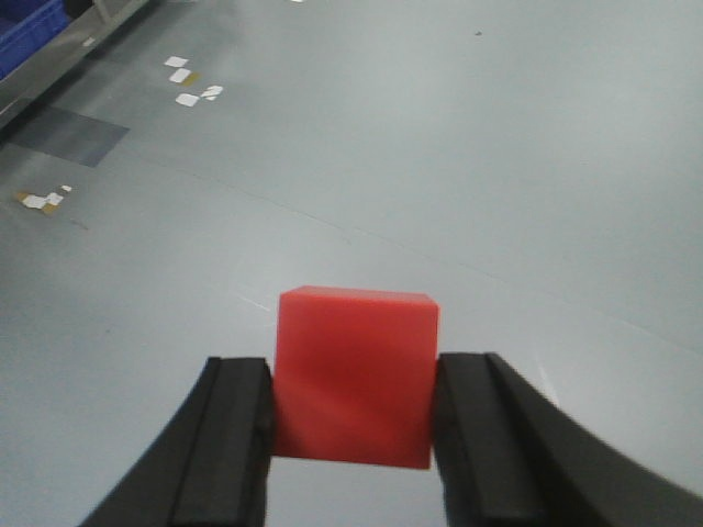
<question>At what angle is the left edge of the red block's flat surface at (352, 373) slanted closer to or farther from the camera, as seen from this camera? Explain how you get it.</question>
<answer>Normal (right, down, forward): x=-0.03, y=0.06, z=-1.00
Result: farther from the camera by 2 degrees</answer>
